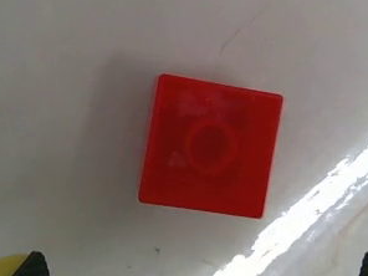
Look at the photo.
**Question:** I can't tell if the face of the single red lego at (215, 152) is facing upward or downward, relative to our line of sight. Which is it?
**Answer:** downward

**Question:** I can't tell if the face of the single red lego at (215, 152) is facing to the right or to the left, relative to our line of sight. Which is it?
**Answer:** to the right

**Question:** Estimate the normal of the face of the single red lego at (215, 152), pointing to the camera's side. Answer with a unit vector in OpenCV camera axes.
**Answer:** (0.10, 0.15, -0.98)

